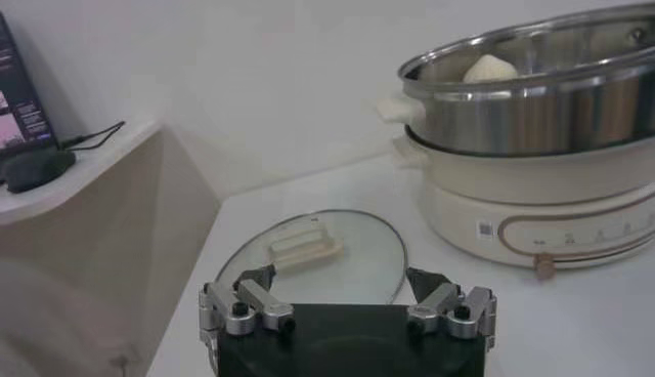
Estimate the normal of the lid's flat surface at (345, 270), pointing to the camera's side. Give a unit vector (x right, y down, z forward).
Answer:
[-0.24, -0.85, -0.47]
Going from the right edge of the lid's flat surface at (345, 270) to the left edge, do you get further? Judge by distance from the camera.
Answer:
yep
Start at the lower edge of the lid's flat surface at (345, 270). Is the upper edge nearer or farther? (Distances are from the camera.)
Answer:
farther
